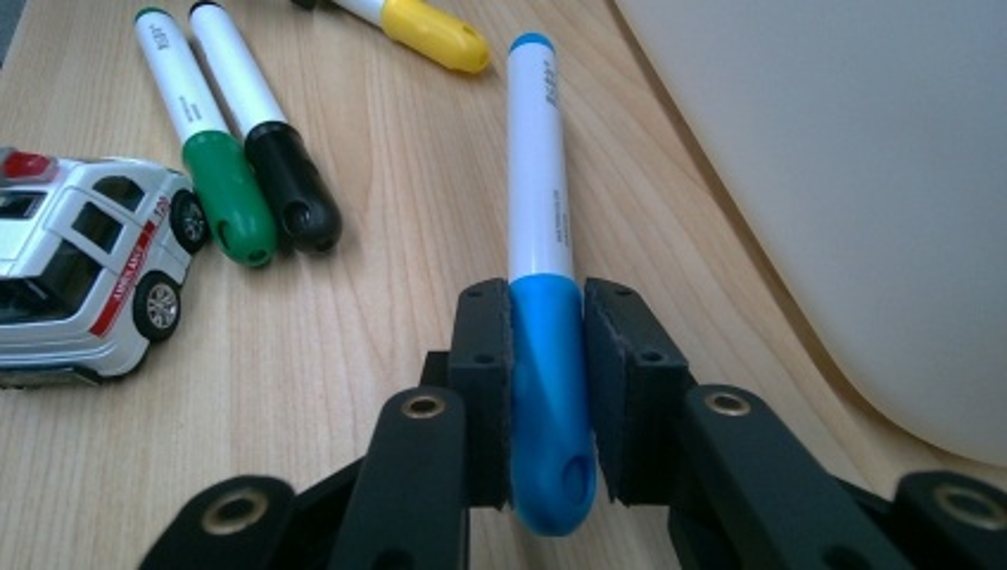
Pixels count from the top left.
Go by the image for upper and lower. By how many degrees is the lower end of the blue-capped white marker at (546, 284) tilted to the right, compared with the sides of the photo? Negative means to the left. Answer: 3
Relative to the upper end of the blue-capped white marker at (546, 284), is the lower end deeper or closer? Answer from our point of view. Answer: Closer.
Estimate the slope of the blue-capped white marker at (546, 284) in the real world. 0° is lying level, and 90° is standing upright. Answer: 3 degrees.
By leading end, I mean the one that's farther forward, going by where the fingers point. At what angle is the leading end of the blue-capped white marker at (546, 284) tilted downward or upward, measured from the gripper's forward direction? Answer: 42 degrees up.
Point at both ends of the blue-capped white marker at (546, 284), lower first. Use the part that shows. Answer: (558, 535) and (533, 33)
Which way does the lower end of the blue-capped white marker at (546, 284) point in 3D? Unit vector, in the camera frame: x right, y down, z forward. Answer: x=0.00, y=0.87, z=-0.50
